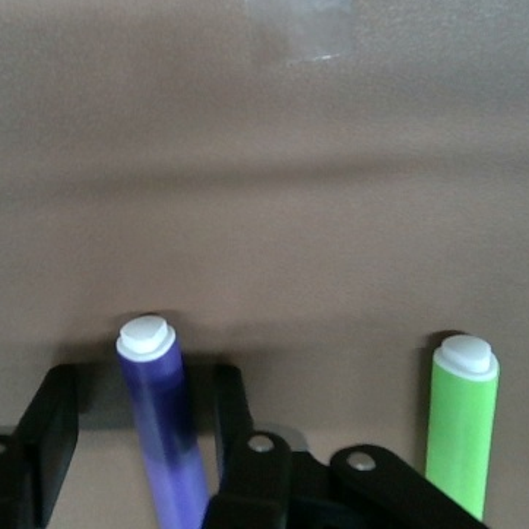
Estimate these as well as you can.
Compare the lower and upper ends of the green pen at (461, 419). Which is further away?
lower
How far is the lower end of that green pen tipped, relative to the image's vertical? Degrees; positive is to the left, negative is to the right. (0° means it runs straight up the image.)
5
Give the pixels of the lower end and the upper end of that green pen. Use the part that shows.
(452, 511) and (469, 335)
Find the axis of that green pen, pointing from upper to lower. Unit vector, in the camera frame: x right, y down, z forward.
[0.02, 0.90, 0.43]
